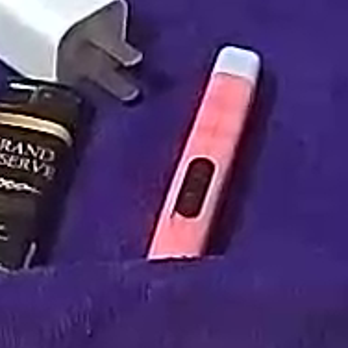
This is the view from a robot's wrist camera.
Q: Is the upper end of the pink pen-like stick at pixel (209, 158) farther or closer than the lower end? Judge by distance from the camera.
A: farther
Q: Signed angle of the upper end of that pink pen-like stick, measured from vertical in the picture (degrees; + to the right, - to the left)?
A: 19
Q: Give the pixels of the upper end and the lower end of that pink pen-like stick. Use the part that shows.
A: (246, 49) and (171, 267)
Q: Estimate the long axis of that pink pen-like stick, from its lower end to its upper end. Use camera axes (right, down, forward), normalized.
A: [0.26, -0.70, 0.67]
